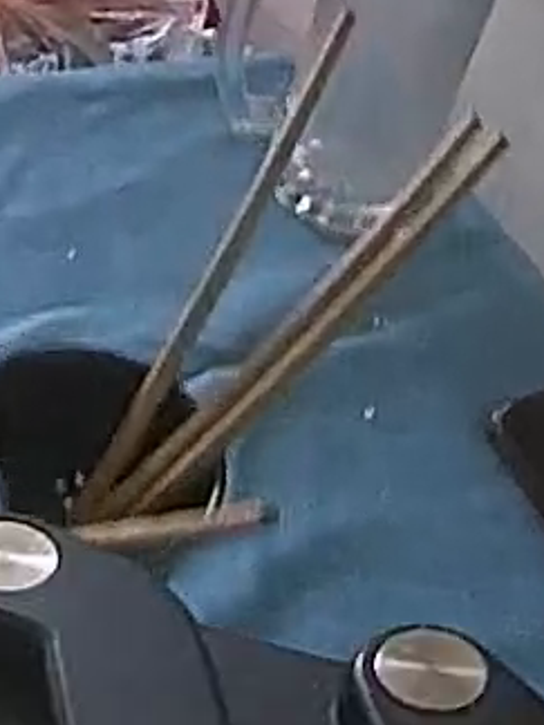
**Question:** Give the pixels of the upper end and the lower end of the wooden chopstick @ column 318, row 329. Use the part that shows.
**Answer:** column 495, row 133 and column 128, row 513

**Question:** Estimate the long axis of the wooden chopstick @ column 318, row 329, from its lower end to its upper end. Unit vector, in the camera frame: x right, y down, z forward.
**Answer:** [0.69, -0.69, -0.24]

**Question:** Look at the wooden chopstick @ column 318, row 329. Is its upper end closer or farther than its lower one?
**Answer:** Closer.

